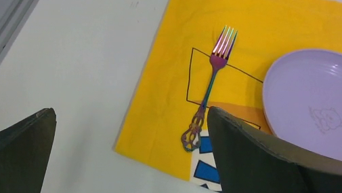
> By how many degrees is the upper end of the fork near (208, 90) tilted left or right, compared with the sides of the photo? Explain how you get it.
Ends: upper (230, 27); lower (186, 151)
Result: 19° right.
